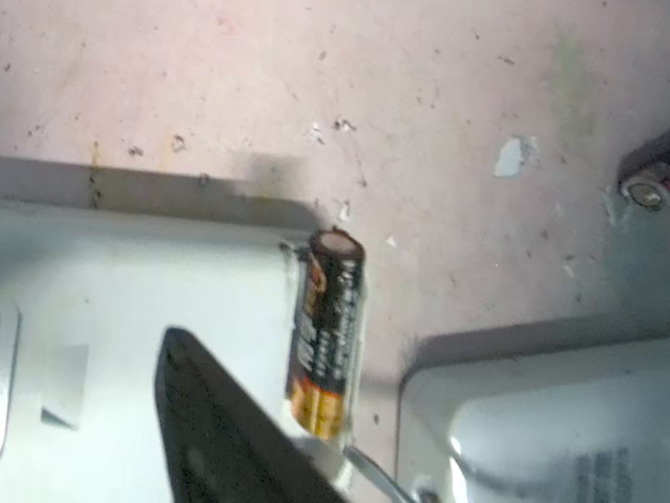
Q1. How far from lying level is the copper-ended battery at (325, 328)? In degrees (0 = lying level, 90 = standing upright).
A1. 1°.

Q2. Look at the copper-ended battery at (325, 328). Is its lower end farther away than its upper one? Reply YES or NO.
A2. YES

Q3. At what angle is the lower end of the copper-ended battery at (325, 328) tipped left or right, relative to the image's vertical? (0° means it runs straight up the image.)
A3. 6° left.

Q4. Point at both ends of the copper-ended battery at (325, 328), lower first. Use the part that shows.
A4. (313, 435) and (337, 229)

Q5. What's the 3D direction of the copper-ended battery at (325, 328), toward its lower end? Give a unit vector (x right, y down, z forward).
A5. (-0.18, 0.96, 0.20)

